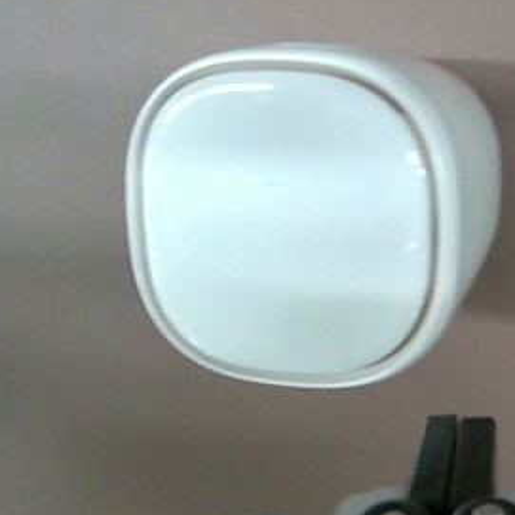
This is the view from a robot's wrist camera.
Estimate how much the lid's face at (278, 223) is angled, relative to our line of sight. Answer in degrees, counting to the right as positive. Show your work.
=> Normal (right, down, forward): [-0.42, 0.27, -0.87]
Result: -24
